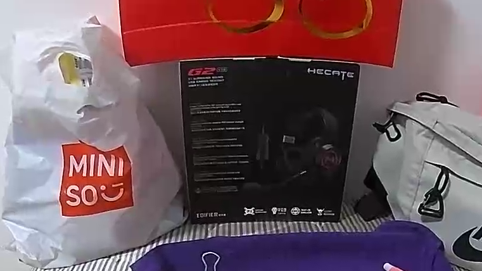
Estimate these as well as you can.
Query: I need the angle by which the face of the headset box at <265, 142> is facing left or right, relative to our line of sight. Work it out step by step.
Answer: Normal (right, down, forward): x=0.02, y=0.28, z=-0.96
Result: 4° right.
